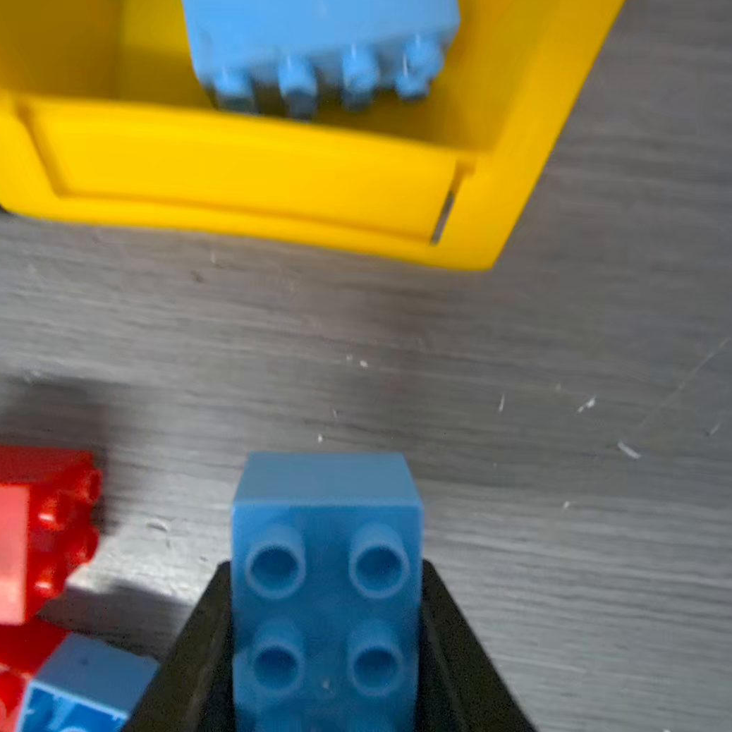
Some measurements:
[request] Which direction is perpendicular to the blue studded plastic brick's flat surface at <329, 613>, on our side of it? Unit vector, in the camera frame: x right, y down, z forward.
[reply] (0.06, 0.10, -0.99)
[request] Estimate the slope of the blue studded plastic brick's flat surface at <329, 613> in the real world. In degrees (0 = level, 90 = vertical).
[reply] 1 degree
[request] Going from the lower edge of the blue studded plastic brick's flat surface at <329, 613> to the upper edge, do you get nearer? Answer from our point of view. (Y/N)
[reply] Y
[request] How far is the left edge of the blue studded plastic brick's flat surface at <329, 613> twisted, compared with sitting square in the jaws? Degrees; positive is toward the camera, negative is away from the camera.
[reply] 0
